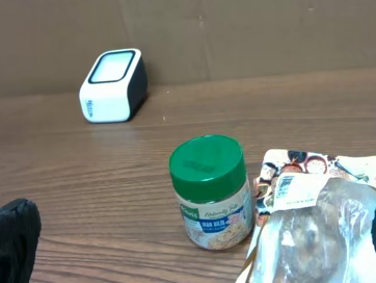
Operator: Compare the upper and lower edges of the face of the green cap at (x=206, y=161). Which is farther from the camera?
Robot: The upper edge.
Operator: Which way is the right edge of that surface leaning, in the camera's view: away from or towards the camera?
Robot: Towards the camera.
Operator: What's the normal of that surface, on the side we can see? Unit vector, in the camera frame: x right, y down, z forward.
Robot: [-0.23, -0.78, -0.58]
